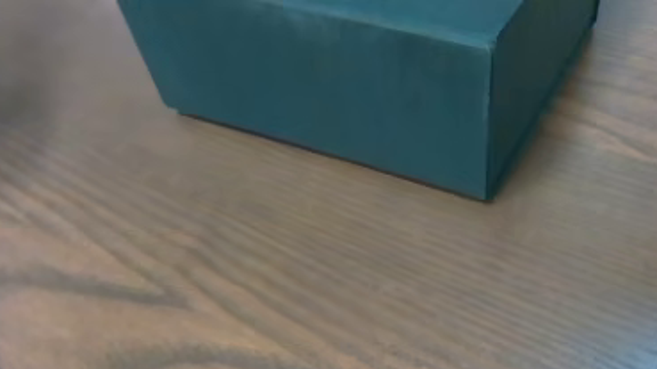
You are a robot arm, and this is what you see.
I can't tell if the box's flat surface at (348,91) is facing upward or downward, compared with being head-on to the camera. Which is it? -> down
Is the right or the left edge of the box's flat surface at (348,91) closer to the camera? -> right
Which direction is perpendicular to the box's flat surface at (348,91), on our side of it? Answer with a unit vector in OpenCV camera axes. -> (-0.53, 0.64, -0.56)
